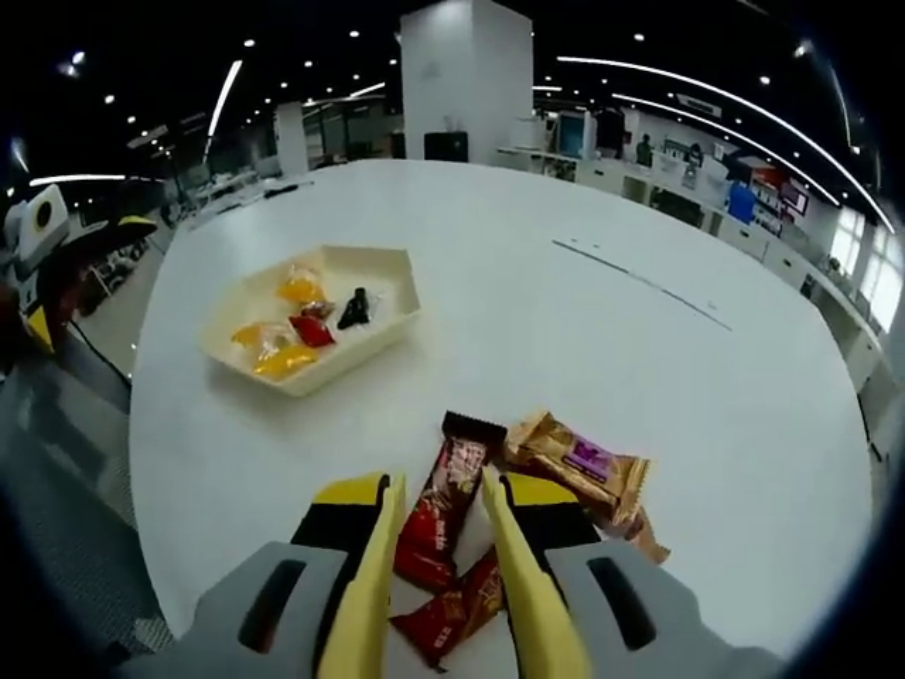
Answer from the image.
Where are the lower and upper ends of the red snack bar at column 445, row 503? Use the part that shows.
column 411, row 584 and column 476, row 418
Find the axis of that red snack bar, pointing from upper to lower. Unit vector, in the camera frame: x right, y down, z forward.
[-0.32, 0.65, -0.69]
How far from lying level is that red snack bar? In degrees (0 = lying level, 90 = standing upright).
2 deg
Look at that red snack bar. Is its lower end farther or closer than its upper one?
closer
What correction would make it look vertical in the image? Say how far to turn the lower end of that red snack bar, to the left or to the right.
turn it right by 21 deg
